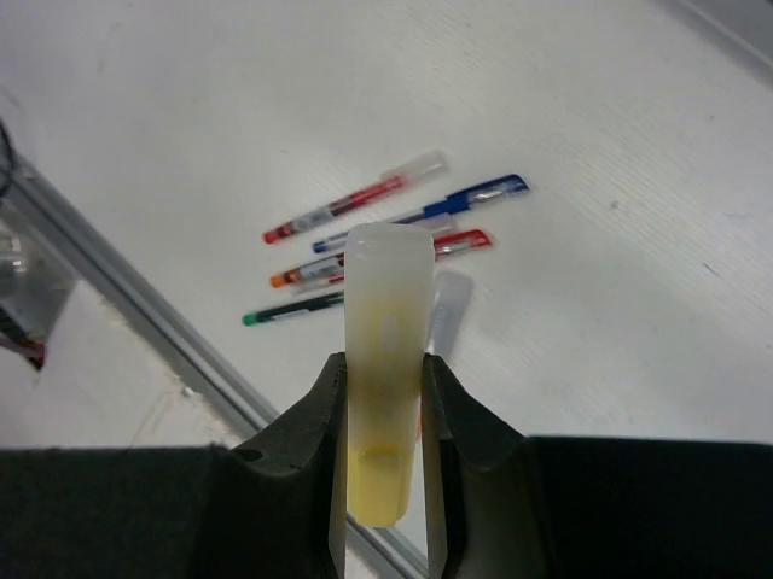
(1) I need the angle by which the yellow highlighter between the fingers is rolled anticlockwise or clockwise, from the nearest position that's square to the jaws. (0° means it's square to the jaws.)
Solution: 2° clockwise
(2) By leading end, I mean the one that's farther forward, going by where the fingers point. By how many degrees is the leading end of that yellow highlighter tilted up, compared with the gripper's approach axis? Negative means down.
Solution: 62
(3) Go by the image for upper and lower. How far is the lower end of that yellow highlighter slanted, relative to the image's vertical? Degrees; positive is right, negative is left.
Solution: -1
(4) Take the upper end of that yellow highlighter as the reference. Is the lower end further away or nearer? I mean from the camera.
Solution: further away
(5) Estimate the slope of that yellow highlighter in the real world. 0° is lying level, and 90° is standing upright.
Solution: 11°
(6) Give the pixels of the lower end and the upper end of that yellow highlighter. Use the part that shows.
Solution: [379, 526] and [386, 222]
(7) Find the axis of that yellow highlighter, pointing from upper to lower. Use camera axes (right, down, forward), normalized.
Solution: x=-0.02, y=0.94, z=0.34
